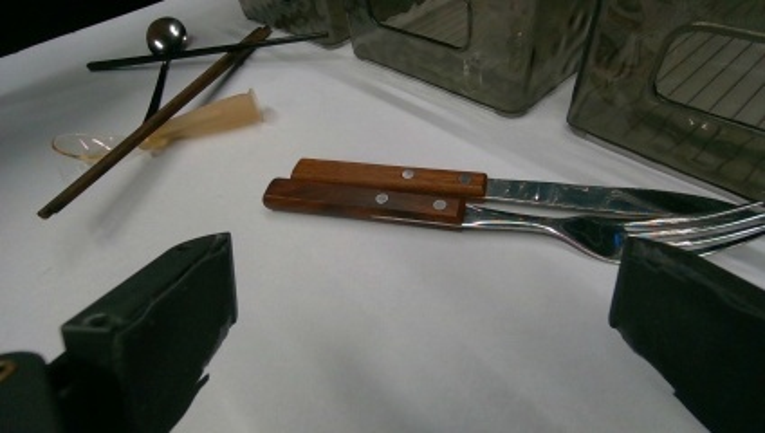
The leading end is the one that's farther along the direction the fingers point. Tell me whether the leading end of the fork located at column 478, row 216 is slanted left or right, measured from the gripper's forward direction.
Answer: Left
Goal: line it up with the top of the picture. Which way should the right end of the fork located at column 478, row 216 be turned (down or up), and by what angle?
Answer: Turn it 7° up
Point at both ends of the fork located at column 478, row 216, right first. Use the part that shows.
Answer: column 761, row 250 and column 264, row 190
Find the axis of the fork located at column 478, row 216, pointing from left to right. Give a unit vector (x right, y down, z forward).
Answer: x=0.96, y=0.12, z=-0.24
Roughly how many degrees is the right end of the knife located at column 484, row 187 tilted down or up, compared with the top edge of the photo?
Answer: 6° down
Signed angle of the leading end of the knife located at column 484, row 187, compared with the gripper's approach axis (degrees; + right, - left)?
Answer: -74
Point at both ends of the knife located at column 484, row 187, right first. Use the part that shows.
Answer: column 733, row 213 and column 291, row 167
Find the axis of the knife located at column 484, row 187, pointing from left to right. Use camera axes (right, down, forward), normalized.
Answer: x=0.96, y=0.13, z=-0.24
